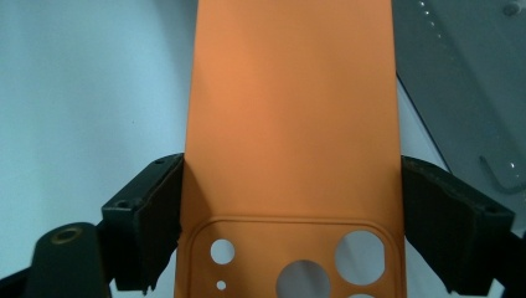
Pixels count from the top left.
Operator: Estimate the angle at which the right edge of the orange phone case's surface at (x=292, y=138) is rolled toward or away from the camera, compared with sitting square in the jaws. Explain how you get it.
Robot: Normal (right, down, forward): [-0.03, -0.19, -0.98]
Line between the fingertips: [1.00, 0.01, 0.01]
Result: 2 degrees toward
